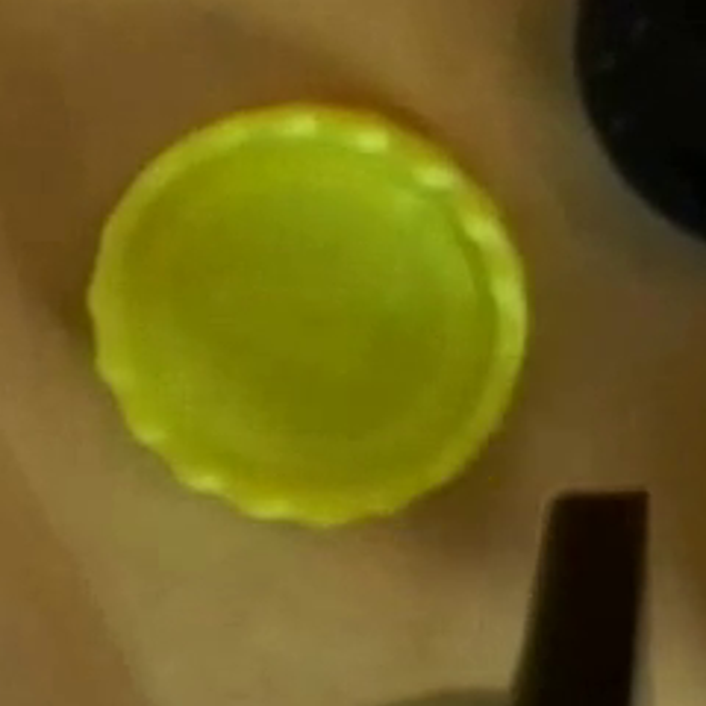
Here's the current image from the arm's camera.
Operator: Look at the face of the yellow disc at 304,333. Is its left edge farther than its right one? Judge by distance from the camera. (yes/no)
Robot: Yes.
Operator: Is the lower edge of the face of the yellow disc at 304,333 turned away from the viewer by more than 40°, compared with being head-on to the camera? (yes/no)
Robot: No.
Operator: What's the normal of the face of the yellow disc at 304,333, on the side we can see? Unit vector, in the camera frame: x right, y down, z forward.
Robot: x=-0.16, y=0.31, z=-0.94
